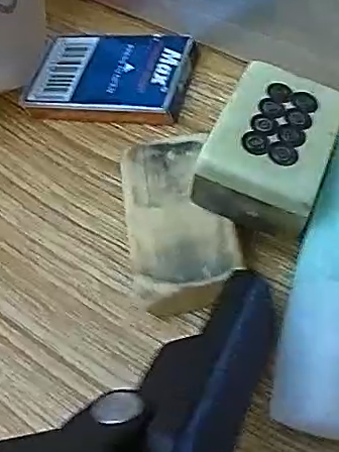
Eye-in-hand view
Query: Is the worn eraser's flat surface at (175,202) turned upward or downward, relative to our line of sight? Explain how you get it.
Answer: Normal (right, down, forward): [-0.36, -0.43, -0.83]
Result: Upward.
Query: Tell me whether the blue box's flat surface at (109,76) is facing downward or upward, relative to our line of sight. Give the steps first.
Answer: Normal (right, down, forward): [-0.29, -0.46, -0.84]
Result: Upward.
